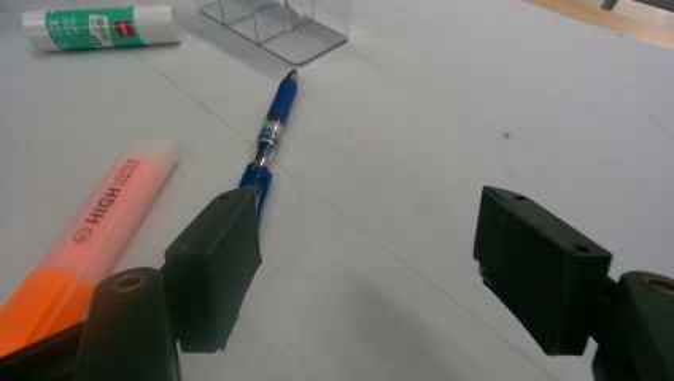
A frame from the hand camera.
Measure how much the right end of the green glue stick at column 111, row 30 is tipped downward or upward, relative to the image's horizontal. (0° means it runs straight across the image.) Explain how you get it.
Ends: right column 181, row 27; left column 26, row 33
Result: 2° upward

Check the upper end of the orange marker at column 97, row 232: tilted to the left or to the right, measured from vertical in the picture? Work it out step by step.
Ends: upper column 161, row 134; lower column 12, row 358
Result: to the right

